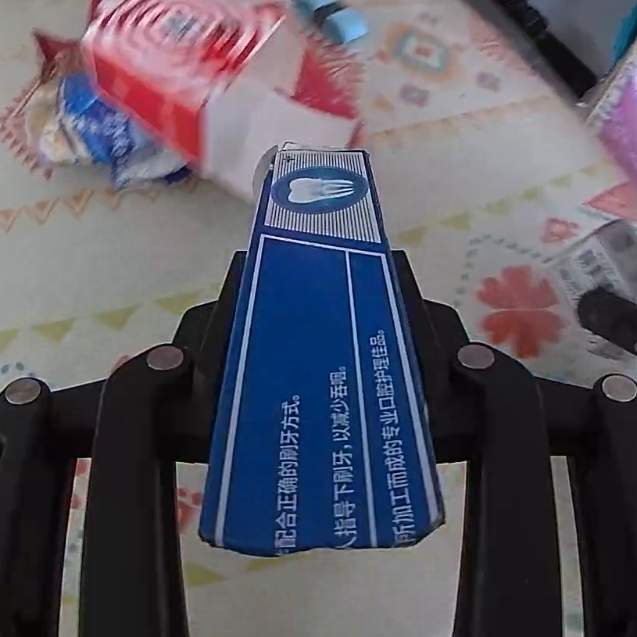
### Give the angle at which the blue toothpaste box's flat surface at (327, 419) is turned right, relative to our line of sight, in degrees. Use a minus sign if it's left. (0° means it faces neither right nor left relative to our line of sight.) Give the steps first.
Normal (right, down, forward): x=-0.01, y=-0.69, z=-0.72
Result: 0

